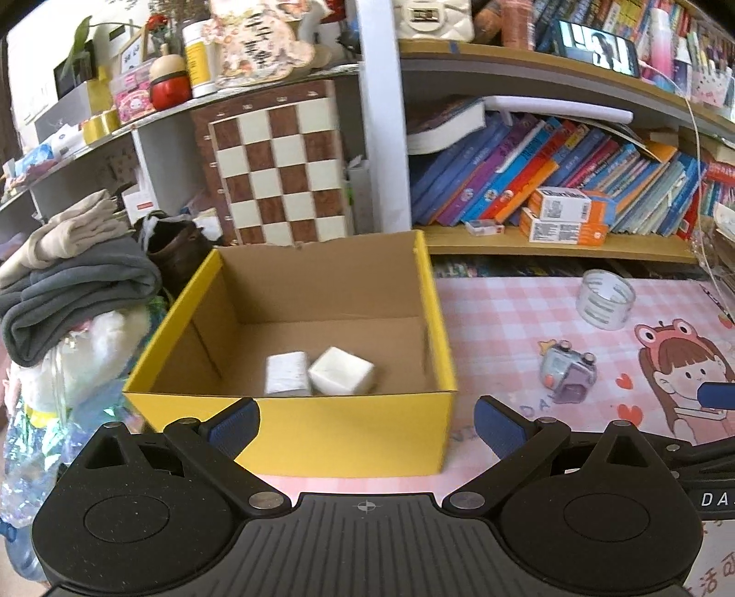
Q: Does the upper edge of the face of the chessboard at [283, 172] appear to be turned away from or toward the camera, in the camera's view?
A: toward the camera
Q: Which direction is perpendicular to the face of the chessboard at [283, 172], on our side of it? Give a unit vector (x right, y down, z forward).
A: [-0.04, 0.58, -0.81]
